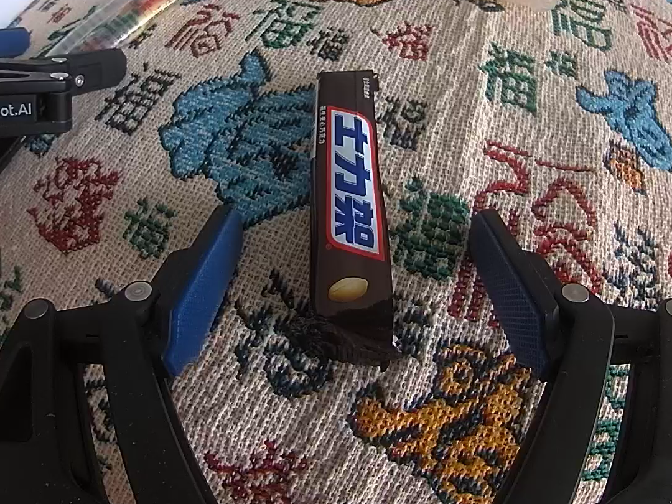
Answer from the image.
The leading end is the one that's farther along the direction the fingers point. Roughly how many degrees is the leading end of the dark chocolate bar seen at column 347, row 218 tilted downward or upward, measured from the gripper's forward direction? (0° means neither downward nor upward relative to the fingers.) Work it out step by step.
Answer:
Ends: upper column 340, row 71; lower column 355, row 364
Axis, lower to upper (right, down, forward): (-0.03, -0.95, 0.32)
Fingers: (0.04, -0.58, 0.82)
Result: Up by 36 deg
